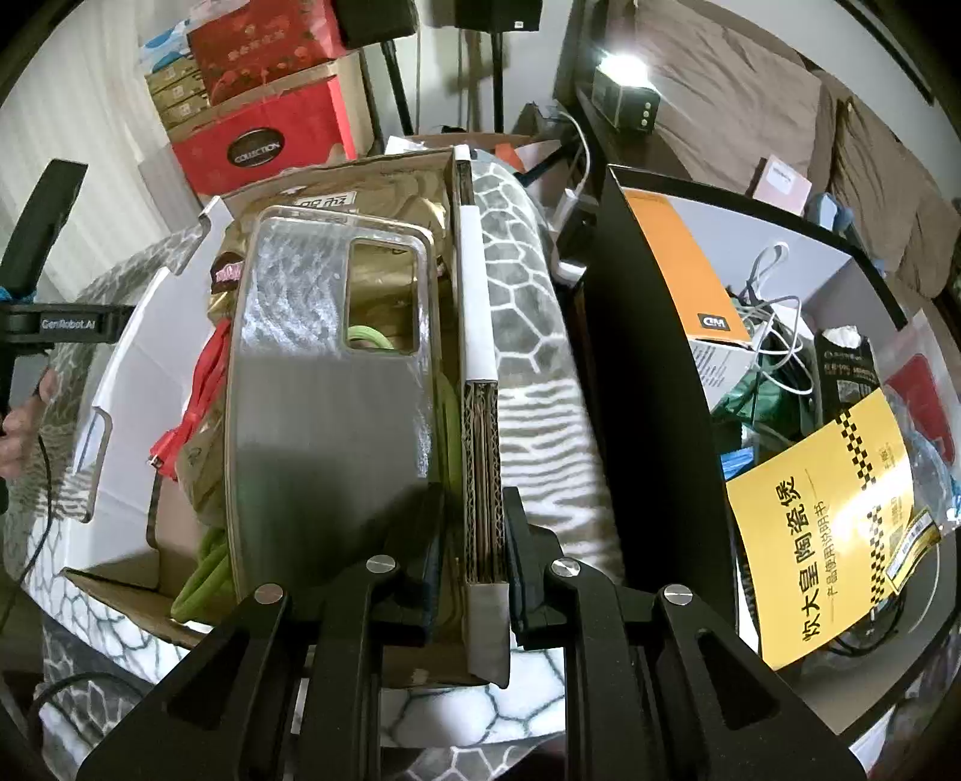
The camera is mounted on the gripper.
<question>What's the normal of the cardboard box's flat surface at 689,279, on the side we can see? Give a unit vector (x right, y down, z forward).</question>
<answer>x=-0.03, y=-0.58, z=-0.81</answer>
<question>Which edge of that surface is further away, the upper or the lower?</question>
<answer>upper</answer>
